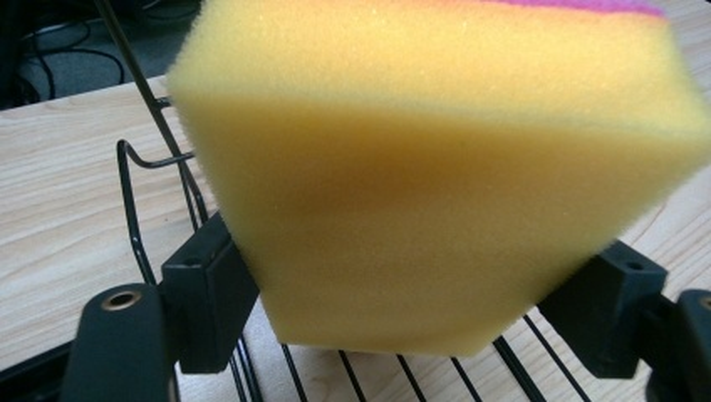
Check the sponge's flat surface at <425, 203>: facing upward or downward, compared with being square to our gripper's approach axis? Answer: down
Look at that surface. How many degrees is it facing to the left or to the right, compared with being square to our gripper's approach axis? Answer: left by 5 deg
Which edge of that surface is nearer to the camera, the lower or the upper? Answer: upper
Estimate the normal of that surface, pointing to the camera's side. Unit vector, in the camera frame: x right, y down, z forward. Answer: [-0.08, 0.79, -0.60]
